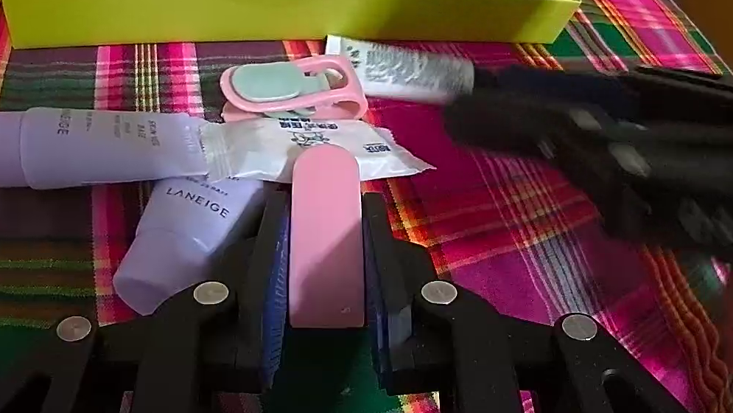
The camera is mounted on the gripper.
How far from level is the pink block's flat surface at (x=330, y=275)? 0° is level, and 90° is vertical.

19°

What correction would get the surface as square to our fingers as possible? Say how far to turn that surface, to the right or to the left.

turn it left by 7°

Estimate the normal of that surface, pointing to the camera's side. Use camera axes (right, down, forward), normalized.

(0.18, -0.19, -0.96)

